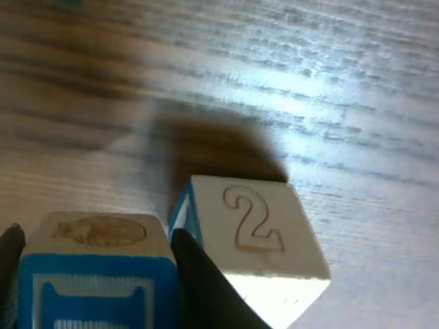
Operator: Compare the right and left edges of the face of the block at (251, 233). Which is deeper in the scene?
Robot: right
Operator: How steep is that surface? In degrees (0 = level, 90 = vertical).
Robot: 87°
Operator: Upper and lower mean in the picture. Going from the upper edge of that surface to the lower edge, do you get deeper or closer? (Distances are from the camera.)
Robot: closer
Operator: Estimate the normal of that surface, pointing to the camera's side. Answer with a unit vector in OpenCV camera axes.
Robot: x=0.27, y=-0.73, z=-0.63
